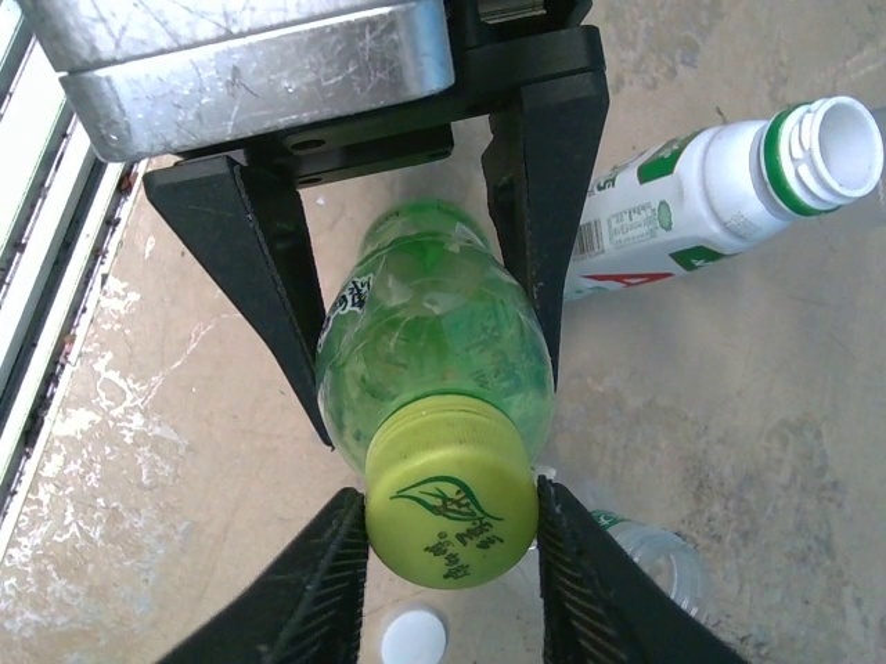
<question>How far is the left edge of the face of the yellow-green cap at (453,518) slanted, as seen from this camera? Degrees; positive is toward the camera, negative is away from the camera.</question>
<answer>4</answer>
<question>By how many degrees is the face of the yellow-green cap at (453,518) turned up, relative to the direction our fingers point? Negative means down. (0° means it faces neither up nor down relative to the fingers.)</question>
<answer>6</answer>
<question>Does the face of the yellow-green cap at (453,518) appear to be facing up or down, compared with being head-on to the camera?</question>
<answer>down</answer>
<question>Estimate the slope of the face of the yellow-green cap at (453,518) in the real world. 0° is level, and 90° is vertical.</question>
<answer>31 degrees</answer>
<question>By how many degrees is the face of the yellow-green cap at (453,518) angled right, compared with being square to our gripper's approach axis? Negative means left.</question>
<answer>3</answer>
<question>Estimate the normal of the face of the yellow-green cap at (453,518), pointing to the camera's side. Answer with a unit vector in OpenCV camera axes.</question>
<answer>x=0.03, y=0.37, z=-0.93</answer>
